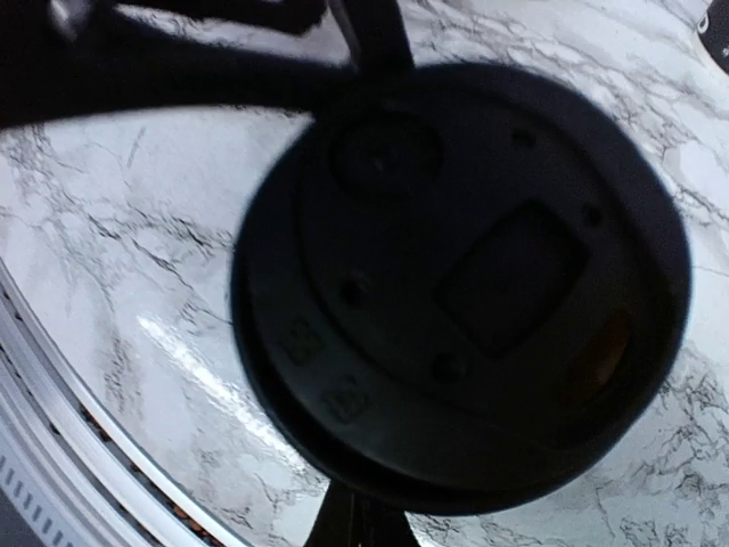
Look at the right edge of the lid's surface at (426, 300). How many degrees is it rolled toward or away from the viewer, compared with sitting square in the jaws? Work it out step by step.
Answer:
Normal (right, down, forward): x=-0.12, y=-0.21, z=-0.97
Line between the fingertips: x=1.00, y=-0.01, z=0.02
Result: Toward by 8 degrees.
